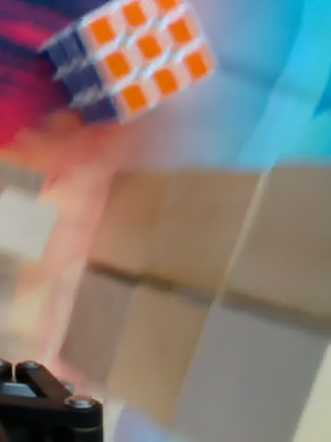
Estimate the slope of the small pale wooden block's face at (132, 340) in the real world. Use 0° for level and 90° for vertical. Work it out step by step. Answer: Normal (right, down, forward): (-0.81, -0.29, -0.51)
Up: (0.52, 0.09, -0.85)
Result: 90 degrees
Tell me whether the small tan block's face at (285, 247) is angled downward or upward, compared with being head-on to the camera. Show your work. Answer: Normal (right, down, forward): (-0.78, -0.33, -0.52)
Result: Upward
